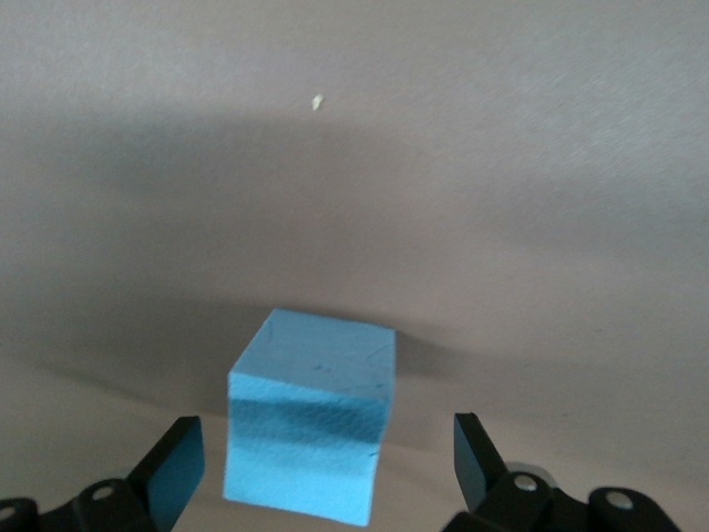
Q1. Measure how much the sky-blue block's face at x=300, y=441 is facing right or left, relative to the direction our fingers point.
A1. Left by 6°

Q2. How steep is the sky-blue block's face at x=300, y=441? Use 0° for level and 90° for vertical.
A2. 2°

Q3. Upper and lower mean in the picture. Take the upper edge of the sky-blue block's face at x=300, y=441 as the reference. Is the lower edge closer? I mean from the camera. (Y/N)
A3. N

